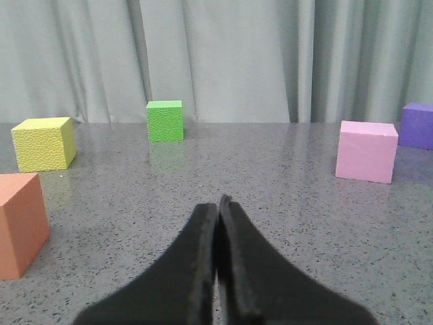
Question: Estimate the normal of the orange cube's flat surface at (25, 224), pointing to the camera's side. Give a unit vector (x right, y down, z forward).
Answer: x=1.00, y=-0.05, z=0.07

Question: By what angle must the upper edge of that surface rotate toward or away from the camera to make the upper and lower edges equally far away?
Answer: Turn it toward the camera by 1 degree.

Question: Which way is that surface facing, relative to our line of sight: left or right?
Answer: Right.

